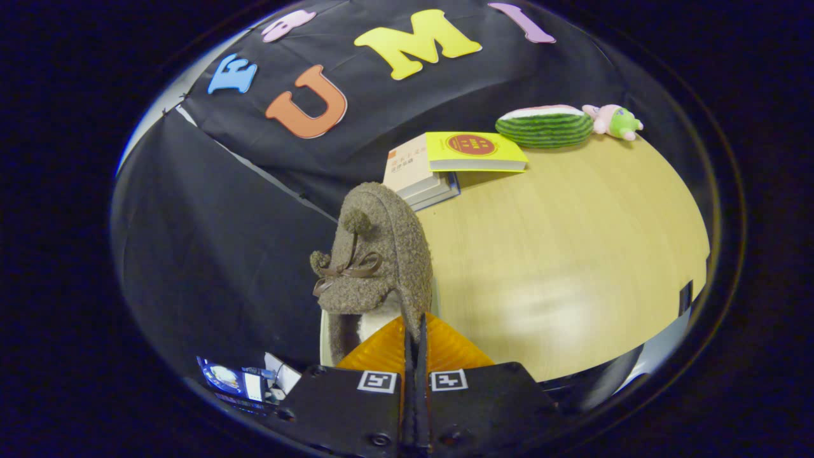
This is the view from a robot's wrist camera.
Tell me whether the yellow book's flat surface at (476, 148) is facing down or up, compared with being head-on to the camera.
Up.
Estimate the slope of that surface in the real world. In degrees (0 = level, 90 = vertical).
29°.
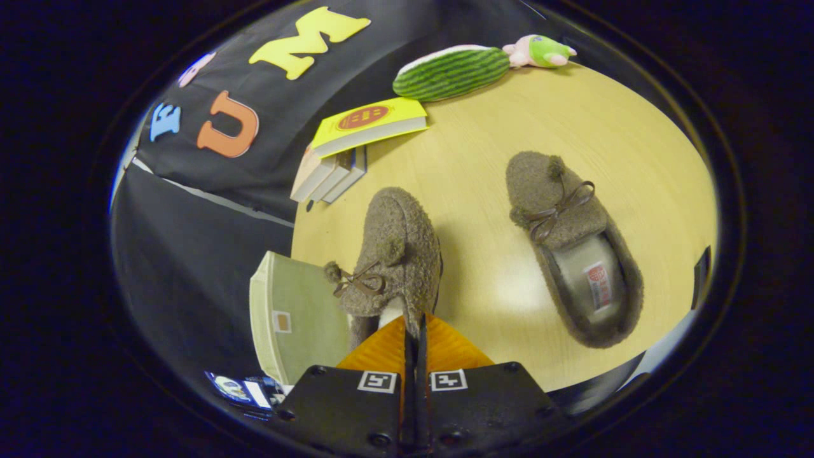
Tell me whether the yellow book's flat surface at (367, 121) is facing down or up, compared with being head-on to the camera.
Up.
